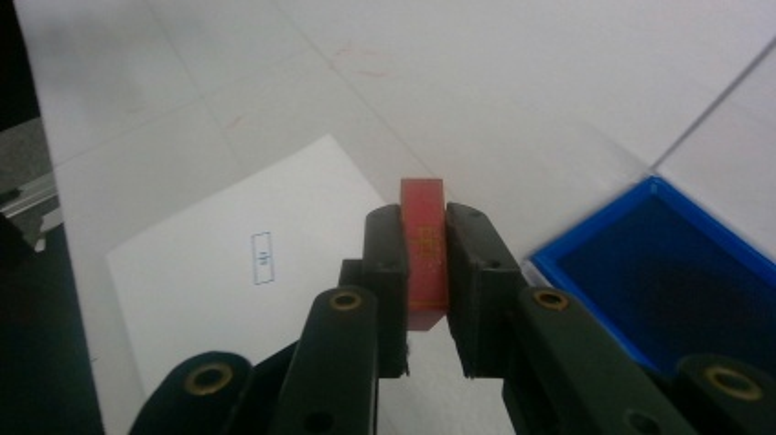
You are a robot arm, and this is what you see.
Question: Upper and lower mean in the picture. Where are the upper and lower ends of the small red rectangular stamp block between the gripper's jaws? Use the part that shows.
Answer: column 421, row 178 and column 431, row 329

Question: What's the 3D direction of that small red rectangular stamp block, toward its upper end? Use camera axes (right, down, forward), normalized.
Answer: (-0.02, -0.88, 0.47)

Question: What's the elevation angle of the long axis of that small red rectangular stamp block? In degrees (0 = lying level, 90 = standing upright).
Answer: 3°

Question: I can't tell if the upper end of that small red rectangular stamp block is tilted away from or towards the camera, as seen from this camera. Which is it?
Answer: Away

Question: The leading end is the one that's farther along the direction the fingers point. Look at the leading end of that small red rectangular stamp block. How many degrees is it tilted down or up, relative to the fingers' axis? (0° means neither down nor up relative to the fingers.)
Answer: 44° up

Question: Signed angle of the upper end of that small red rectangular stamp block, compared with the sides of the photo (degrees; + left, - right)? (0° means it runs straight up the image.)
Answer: 4

